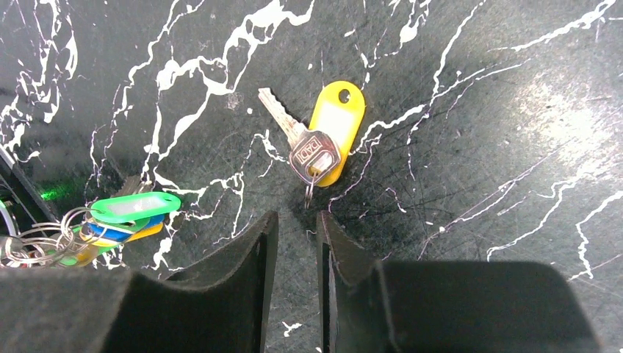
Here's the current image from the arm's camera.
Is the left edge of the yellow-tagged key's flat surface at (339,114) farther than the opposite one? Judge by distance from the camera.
Yes

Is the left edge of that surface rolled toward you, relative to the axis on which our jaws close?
No

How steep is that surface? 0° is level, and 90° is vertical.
3 degrees

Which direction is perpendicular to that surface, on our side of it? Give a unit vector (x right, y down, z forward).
(-0.41, 0.18, -0.90)

